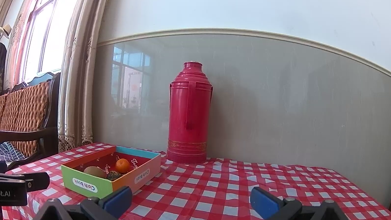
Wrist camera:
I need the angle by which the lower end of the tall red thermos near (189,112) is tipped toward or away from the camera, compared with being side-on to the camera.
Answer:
away by 2°
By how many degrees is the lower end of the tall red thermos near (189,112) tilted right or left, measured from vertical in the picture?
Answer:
left by 4°
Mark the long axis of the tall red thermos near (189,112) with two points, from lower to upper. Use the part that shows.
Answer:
(186,163) and (193,61)
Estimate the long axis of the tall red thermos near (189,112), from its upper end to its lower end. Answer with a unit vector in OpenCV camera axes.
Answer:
(-0.07, 1.00, 0.01)
